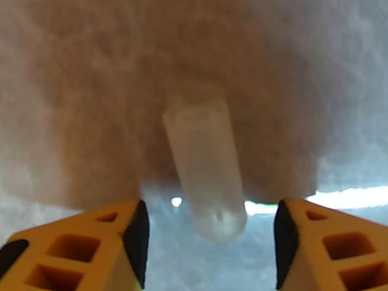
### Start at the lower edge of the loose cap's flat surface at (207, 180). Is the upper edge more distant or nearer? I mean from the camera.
nearer

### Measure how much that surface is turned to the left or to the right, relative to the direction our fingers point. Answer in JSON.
{"direction": "left", "degrees": 6}

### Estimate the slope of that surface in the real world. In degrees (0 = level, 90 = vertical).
5 deg

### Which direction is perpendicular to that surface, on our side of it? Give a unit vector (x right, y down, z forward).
[-0.08, 0.49, -0.87]

